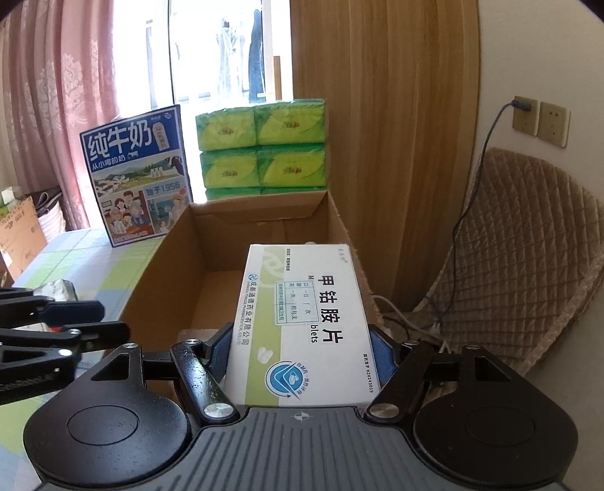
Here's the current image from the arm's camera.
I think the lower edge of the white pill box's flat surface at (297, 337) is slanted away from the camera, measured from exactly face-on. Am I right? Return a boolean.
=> False
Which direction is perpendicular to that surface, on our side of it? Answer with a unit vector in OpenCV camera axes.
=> [0.00, -0.81, -0.59]
